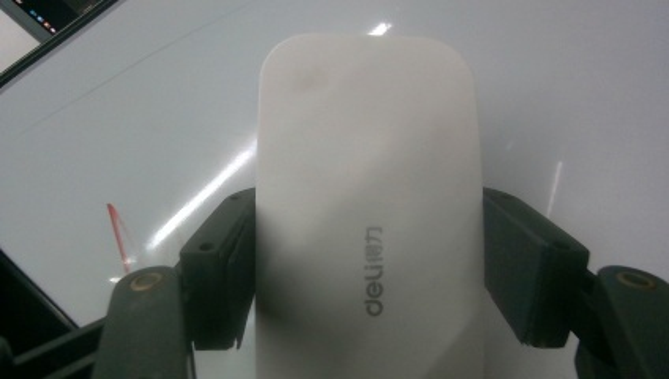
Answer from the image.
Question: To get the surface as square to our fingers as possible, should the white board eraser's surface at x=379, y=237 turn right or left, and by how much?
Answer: Turn it 4° left

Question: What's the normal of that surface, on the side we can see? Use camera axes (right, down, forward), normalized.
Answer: x=0.06, y=-0.12, z=-0.99

